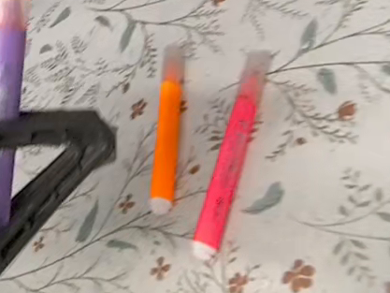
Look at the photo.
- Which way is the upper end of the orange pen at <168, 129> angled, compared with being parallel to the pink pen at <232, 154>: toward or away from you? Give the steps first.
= Ends: upper <175, 44>; lower <160, 214>
Axis, lower to upper (right, down, forward): [0.05, -0.81, 0.58]
Other ends: upper <262, 51>; lower <201, 260>
Other axis, lower to upper: [0.30, -0.86, 0.41]
Result: Away.
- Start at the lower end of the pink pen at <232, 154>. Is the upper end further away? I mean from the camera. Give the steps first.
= Ends: upper <262, 51>; lower <201, 260>
Axis, lower to upper (right, down, forward): [0.30, -0.86, 0.41]
Result: Yes.
